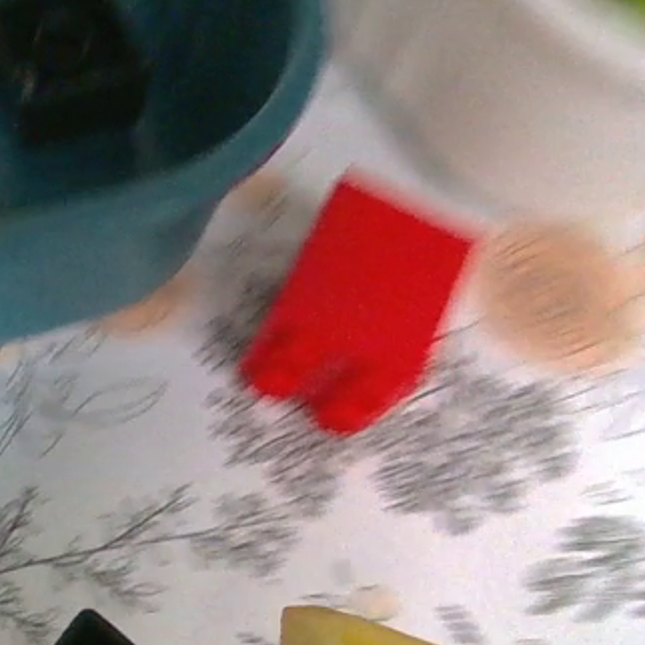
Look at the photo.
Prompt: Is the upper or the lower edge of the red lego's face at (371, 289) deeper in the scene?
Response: Upper

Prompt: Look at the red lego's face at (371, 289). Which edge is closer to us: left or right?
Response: Left

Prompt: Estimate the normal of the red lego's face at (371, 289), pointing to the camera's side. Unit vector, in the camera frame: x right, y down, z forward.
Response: x=0.30, y=-0.40, z=-0.87

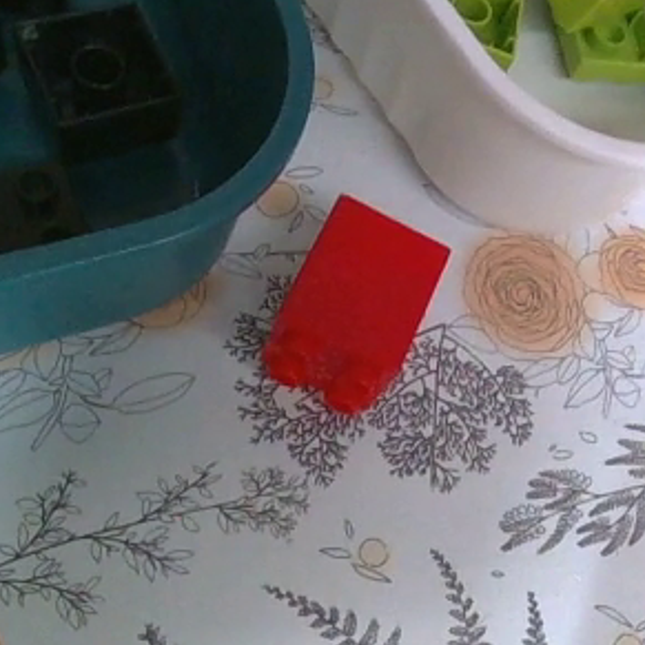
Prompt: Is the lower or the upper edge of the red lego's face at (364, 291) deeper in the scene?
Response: Upper

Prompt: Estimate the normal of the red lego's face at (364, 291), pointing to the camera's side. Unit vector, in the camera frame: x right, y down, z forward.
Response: x=0.20, y=-0.37, z=-0.91

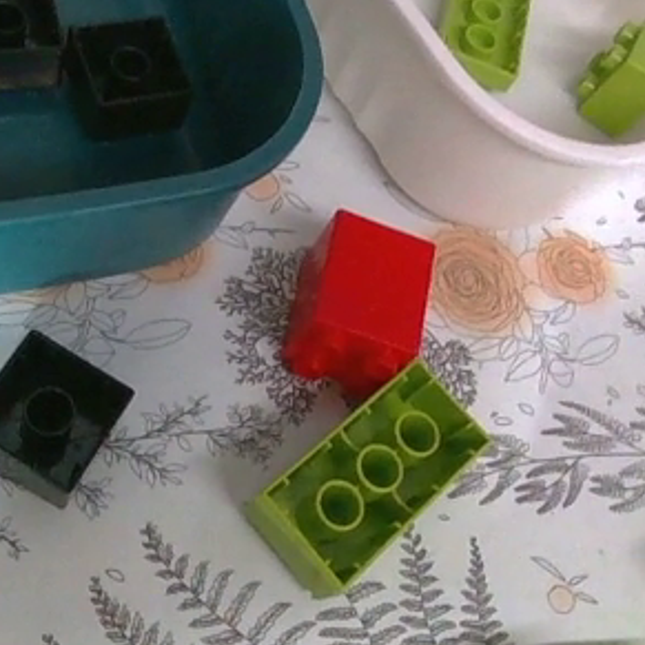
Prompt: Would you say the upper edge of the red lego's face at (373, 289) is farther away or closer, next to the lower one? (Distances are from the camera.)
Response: Farther away

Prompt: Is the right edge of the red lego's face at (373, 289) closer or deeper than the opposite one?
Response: Deeper

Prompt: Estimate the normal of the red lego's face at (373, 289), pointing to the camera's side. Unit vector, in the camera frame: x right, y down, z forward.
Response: x=0.33, y=-0.40, z=-0.86

